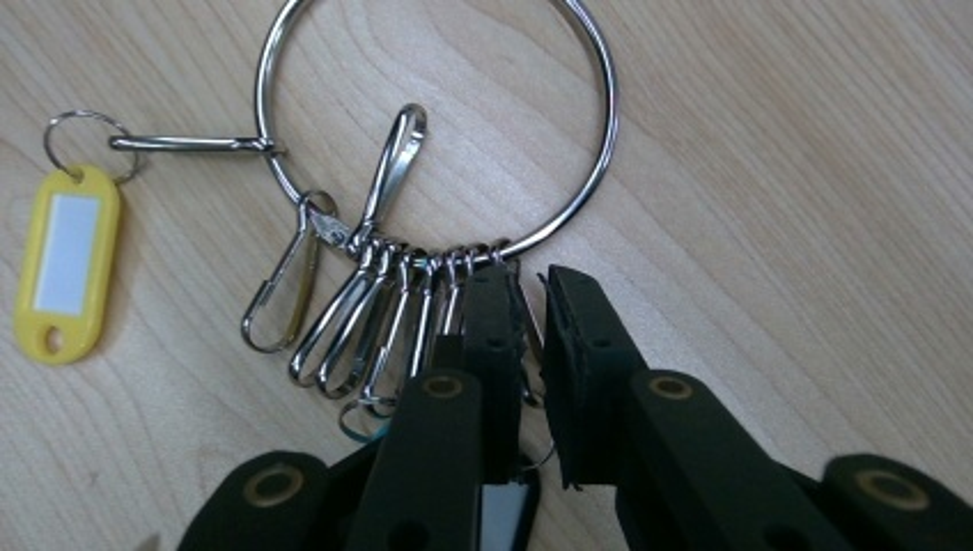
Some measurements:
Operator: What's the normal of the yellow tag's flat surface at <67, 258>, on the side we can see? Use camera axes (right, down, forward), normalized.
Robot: [-0.01, -0.08, -1.00]
